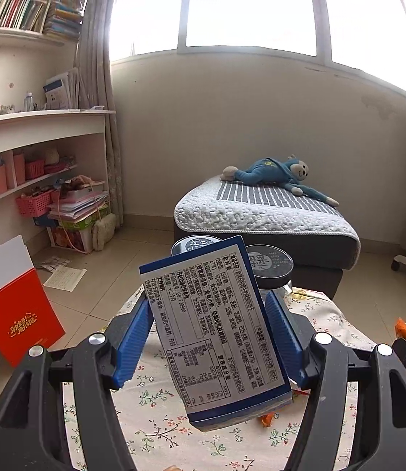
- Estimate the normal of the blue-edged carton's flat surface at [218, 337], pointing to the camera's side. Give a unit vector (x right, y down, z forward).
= [-0.04, -0.32, -0.94]
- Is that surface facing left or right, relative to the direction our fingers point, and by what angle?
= Left by 2°.
